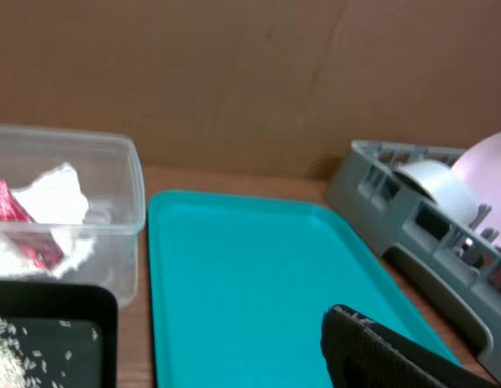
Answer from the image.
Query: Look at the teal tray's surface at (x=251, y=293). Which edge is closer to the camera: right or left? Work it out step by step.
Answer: Normal (right, down, forward): [0.28, -0.83, -0.49]
Result: The left edge
